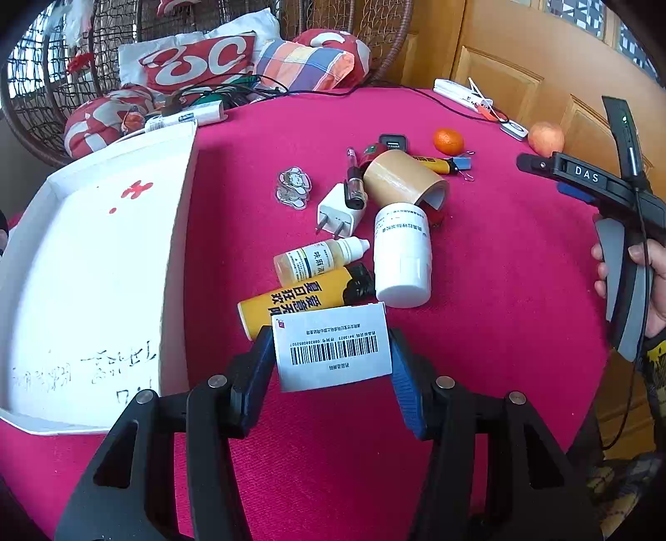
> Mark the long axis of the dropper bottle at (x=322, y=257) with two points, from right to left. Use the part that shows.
(x=369, y=243) and (x=275, y=272)
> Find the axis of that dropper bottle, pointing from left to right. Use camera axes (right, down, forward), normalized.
(0.90, -0.29, 0.32)
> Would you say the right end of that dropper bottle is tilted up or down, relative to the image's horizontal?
Up
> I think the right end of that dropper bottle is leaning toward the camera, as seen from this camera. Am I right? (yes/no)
No
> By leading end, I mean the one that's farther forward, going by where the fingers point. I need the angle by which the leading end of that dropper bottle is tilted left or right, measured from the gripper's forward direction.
Right by 68°
